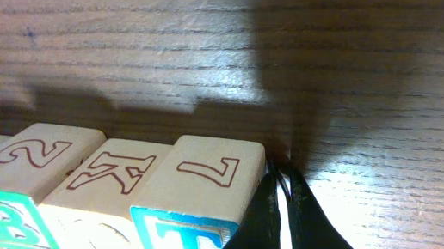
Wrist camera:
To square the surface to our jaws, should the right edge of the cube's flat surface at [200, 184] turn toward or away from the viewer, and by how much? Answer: 0°
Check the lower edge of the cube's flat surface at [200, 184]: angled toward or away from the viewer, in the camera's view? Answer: toward
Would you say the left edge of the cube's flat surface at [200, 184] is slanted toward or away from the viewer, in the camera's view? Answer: away
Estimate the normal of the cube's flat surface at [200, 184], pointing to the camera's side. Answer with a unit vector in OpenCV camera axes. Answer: x=-0.10, y=-0.78, z=-0.62
